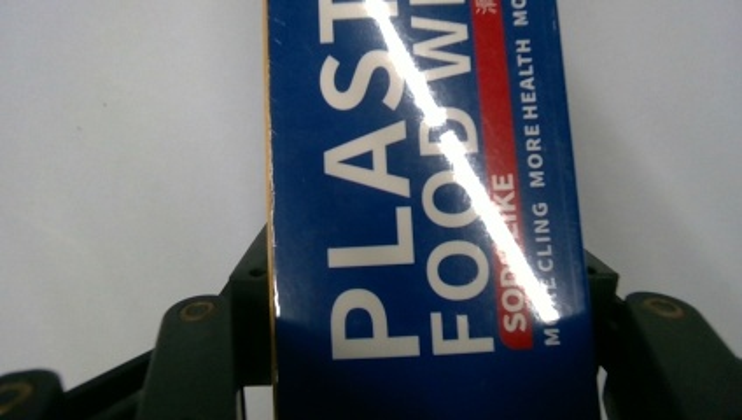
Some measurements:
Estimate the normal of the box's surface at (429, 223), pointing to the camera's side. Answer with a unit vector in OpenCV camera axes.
[-0.01, -0.11, -0.99]
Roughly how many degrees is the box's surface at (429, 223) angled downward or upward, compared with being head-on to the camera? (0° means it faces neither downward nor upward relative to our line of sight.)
5° up
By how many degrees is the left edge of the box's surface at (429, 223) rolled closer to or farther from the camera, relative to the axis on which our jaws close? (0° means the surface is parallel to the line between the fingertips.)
1° farther
